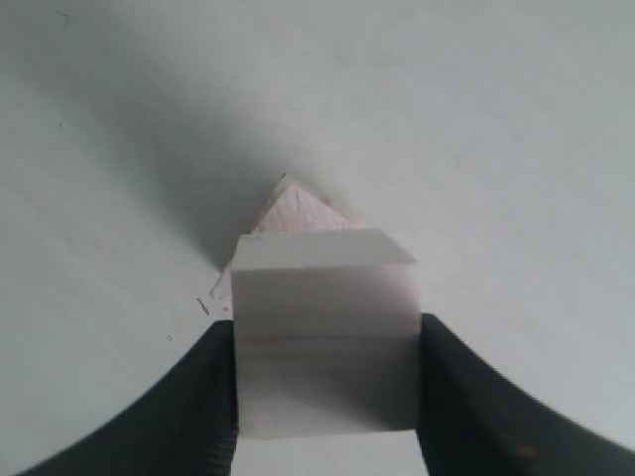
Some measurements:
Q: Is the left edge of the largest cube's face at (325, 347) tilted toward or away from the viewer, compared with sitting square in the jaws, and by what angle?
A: 3° toward
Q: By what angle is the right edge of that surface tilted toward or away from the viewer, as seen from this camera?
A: 5° away
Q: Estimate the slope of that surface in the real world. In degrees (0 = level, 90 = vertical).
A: 8°
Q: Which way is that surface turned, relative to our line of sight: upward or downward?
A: Down
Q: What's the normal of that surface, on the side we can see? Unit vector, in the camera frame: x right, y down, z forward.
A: (0.07, 0.12, -0.99)
